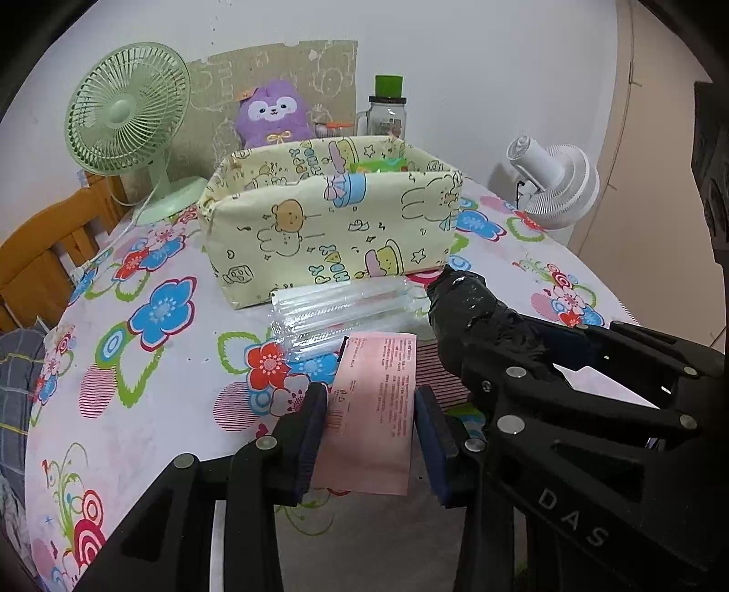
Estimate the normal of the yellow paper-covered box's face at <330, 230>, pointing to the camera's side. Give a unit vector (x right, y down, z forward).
(0.31, 0.68, -0.66)
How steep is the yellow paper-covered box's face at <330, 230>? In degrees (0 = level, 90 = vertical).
88°
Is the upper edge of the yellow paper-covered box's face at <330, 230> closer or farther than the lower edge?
closer
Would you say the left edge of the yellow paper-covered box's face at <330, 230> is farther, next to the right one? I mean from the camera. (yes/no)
no
